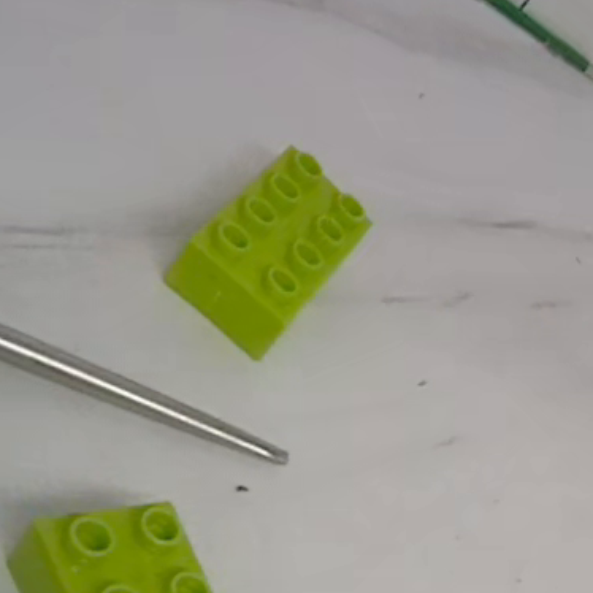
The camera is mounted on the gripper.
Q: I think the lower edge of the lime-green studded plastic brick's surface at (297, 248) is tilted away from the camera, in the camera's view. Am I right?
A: nope
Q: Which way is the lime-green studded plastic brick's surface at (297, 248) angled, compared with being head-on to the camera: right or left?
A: right
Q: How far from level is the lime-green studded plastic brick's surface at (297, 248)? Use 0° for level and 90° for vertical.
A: 3 deg
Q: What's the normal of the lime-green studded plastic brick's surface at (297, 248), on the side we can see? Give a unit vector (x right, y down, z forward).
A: [0.48, -0.55, -0.68]
